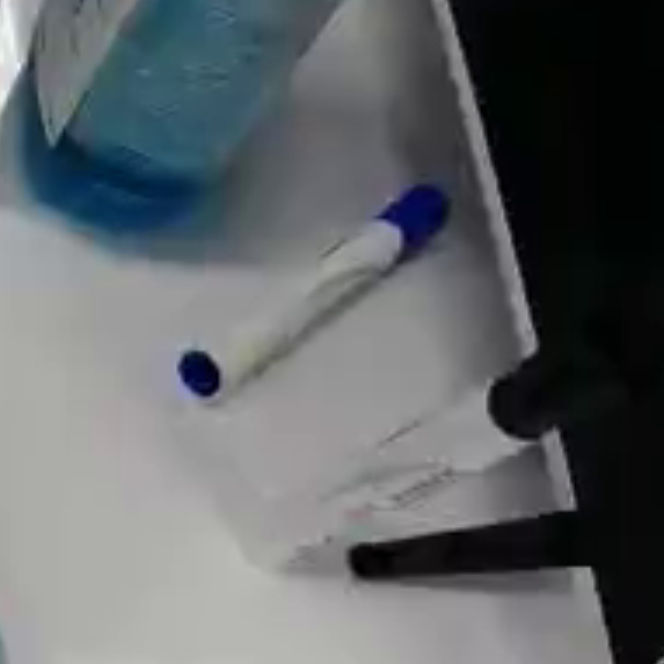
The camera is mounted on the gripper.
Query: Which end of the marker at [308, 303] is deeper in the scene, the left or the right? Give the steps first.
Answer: Ends: right [446, 196]; left [190, 395]
Axis, left to right (right, down, forward): x=0.53, y=-0.44, z=0.72
Result: Right.
